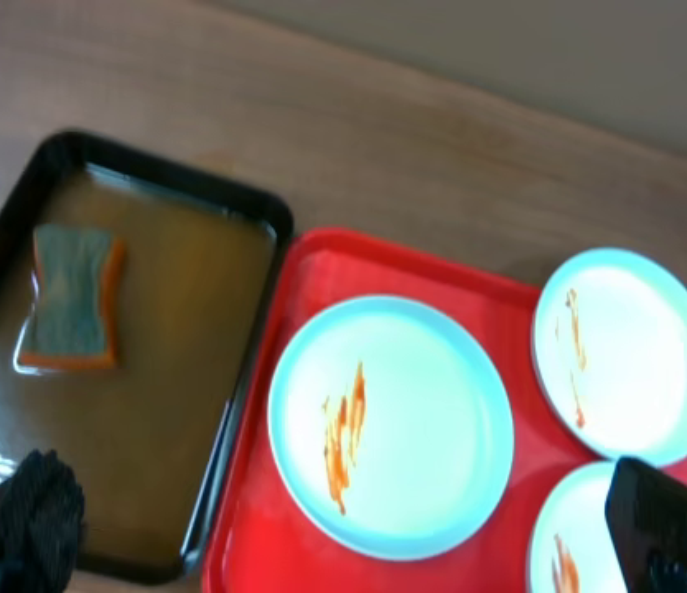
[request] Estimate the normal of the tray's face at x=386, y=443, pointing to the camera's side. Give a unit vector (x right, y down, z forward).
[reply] x=0.27, y=-0.39, z=-0.88
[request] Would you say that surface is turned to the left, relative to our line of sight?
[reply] No.
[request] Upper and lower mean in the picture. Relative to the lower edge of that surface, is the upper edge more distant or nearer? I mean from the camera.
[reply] More distant.
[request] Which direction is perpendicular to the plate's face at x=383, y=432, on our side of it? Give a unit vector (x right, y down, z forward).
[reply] x=0.27, y=-0.38, z=-0.89
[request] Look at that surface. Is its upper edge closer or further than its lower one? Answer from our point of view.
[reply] Further.
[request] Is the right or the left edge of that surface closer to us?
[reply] Left.
